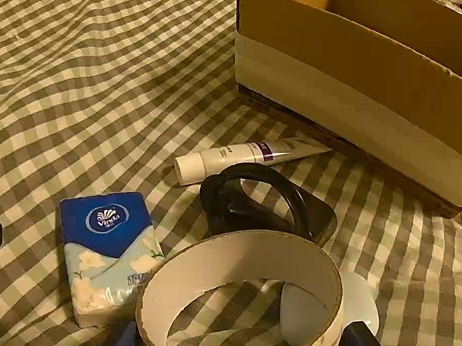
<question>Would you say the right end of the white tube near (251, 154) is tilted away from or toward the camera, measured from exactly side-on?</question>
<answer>away from the camera</answer>
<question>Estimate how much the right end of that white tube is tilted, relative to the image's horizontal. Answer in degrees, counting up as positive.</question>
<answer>9</answer>
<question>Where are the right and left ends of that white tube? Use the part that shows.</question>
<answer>(329, 144) and (174, 167)</answer>
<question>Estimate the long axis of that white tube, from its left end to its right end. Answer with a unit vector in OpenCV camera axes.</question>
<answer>x=0.93, y=-0.17, z=0.32</answer>
